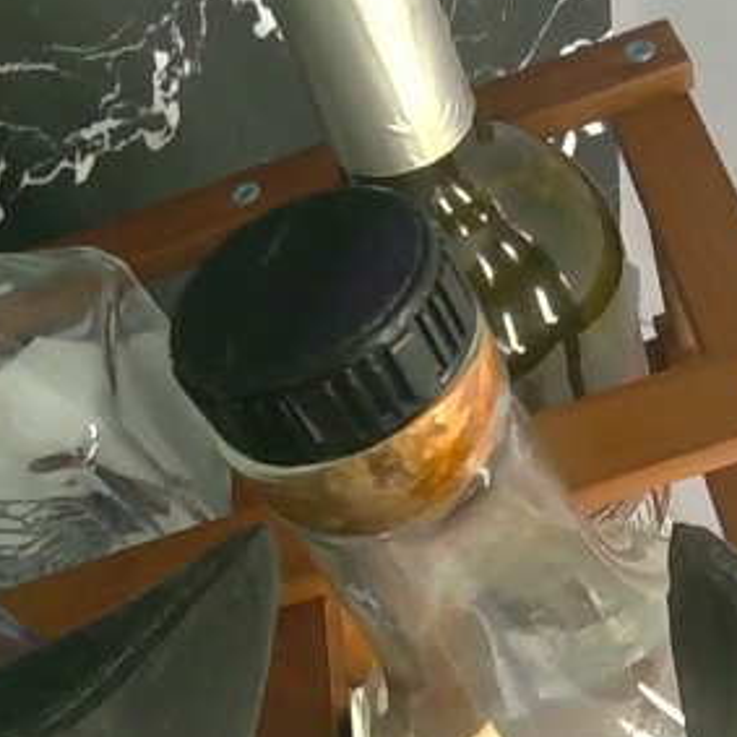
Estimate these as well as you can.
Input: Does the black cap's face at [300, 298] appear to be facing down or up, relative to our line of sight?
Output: Up
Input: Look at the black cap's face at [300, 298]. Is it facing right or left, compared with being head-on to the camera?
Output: Left
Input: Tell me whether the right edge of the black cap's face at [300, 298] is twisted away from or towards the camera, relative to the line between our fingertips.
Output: Towards
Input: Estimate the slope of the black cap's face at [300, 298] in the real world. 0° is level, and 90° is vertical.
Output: 90 degrees
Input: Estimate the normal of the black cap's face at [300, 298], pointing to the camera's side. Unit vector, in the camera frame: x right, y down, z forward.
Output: x=-0.33, y=-0.60, z=-0.73
